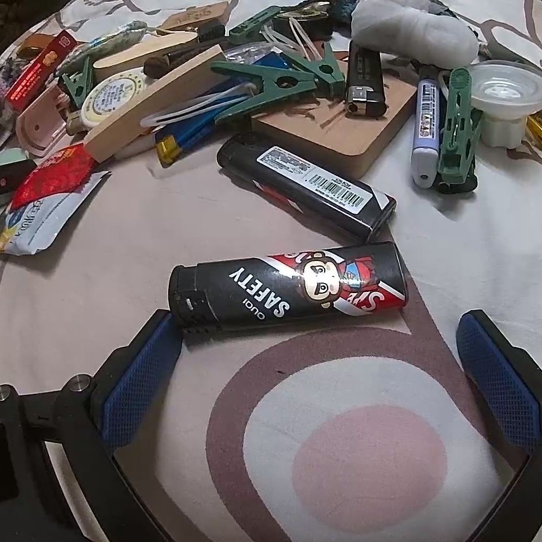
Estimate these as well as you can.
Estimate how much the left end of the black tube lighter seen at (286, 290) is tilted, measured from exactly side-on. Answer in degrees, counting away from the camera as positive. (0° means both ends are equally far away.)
4
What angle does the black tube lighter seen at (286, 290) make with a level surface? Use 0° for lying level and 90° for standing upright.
0°
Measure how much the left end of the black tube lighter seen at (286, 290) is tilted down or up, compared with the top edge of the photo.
9° down
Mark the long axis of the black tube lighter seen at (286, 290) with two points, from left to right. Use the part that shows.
(169, 306) and (402, 268)
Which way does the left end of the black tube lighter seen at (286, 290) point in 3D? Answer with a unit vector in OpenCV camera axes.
(-0.98, 0.16, 0.10)
